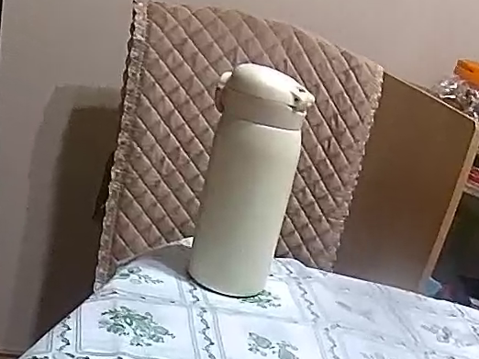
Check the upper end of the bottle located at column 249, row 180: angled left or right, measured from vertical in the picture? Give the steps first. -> Ends: upper column 267, row 67; lower column 228, row 295
Result: right
